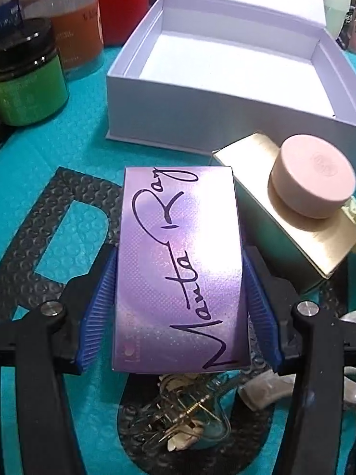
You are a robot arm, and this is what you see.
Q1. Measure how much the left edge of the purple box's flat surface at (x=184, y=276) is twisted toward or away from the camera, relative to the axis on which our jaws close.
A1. Toward by 1 degree.

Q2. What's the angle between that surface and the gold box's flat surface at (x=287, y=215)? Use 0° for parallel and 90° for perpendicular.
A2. 5 degrees.

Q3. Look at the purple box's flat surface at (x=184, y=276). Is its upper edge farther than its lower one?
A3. Yes.

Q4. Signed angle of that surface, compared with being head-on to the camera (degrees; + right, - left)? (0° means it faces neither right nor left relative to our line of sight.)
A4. 3

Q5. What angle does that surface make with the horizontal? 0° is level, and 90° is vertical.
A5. 6 degrees.

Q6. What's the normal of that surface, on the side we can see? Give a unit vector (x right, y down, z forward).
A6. x=0.04, y=-0.36, z=-0.93

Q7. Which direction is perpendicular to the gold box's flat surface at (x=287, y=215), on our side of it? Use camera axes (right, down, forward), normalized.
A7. x=0.07, y=-0.43, z=-0.90

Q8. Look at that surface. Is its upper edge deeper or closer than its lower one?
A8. Deeper.

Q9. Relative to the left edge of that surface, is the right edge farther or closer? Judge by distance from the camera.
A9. Farther.

